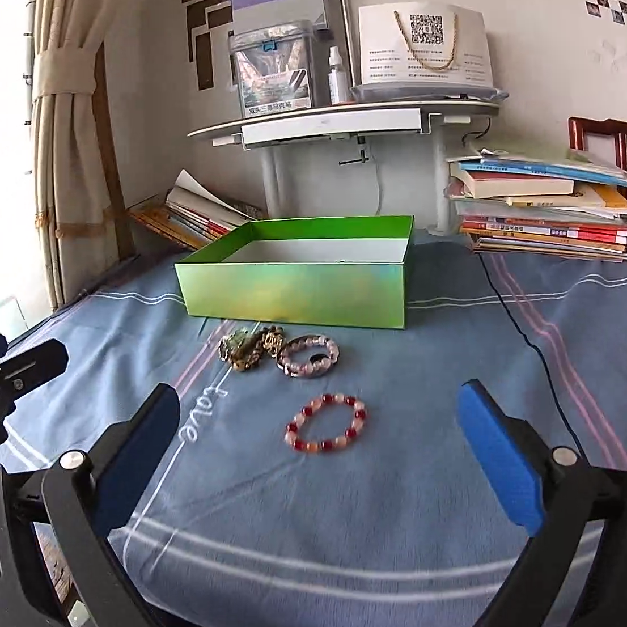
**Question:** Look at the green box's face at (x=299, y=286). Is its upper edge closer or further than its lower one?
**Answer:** Closer

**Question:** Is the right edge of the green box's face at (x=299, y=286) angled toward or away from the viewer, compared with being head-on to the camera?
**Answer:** Toward

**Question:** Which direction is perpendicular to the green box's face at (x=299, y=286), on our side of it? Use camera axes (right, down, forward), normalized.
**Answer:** [-0.31, 0.48, -0.82]

